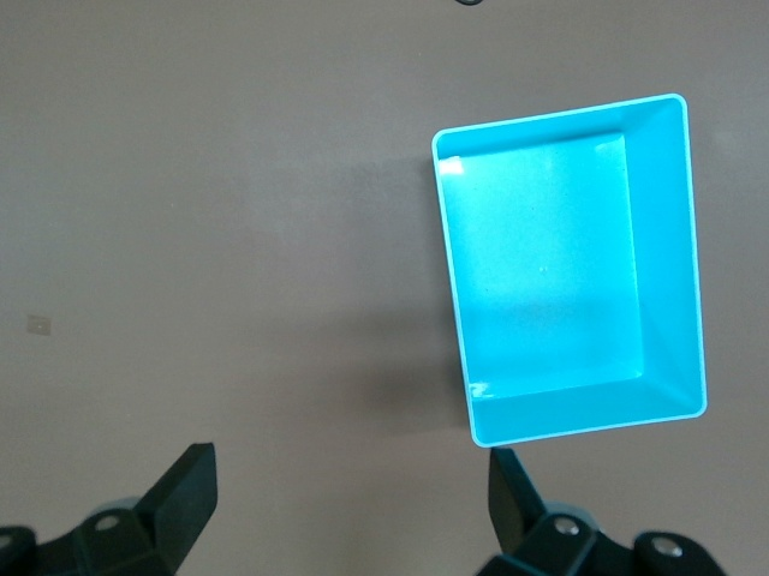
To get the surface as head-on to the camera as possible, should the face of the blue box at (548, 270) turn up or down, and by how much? Turn it up by 6 deg.
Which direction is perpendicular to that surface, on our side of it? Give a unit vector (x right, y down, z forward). (-0.03, 0.13, -0.99)
